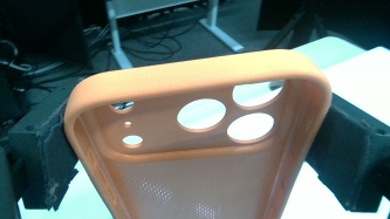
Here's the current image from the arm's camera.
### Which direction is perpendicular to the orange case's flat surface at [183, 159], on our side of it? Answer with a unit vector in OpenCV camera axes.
x=0.13, y=0.63, z=-0.77

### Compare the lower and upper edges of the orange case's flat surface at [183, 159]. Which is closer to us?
upper

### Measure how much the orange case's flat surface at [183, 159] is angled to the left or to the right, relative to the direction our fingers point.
right by 2°

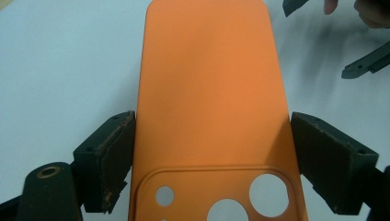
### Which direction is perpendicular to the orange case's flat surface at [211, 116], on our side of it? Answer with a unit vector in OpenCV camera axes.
x=0.01, y=-0.37, z=-0.93

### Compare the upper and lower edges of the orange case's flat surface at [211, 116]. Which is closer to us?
lower

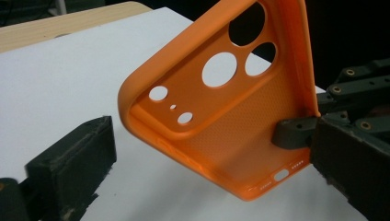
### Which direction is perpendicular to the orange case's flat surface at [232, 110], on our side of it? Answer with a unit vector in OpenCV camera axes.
x=0.37, y=0.58, z=-0.72

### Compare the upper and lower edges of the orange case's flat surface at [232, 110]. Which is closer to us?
upper

